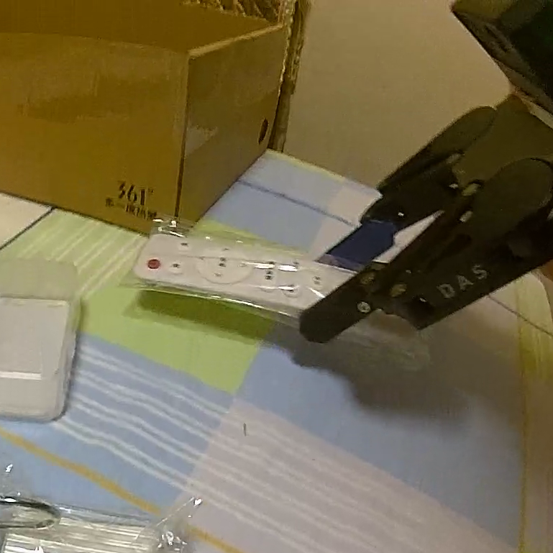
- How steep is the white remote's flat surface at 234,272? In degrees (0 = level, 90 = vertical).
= 14 degrees
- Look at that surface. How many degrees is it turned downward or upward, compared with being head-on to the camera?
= 45 degrees up
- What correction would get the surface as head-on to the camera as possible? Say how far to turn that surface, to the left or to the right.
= turn it 2 degrees left
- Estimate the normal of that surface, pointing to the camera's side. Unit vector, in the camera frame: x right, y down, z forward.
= [0.09, -0.70, -0.71]
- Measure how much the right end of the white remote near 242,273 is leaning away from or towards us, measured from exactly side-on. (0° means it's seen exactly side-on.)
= 6 degrees towards
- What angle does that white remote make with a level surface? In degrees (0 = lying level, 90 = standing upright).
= 8 degrees
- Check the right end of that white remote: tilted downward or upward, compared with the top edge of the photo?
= down
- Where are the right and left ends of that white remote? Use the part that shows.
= 348,295 and 135,256
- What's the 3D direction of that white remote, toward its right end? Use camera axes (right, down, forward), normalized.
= [0.98, 0.17, -0.04]
